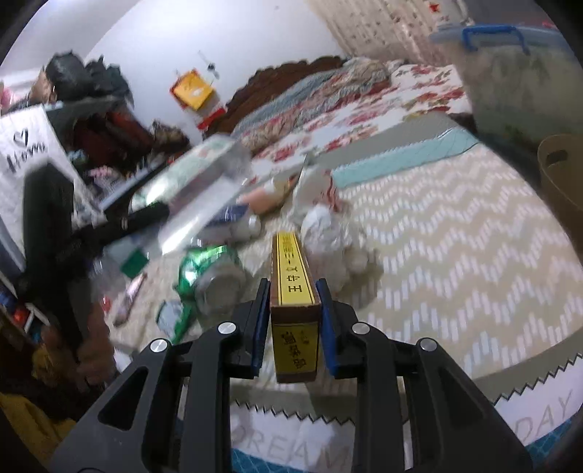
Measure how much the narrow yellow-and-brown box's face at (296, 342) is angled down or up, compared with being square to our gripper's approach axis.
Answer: 3° up
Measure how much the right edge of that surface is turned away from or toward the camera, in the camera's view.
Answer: 4° away
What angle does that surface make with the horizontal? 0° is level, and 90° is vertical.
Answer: 70°
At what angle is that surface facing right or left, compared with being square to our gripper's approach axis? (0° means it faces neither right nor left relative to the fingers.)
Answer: 2° right
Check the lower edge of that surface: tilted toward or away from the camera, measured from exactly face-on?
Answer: away
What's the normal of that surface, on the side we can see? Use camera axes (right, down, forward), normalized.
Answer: [0.04, 0.21, -0.98]
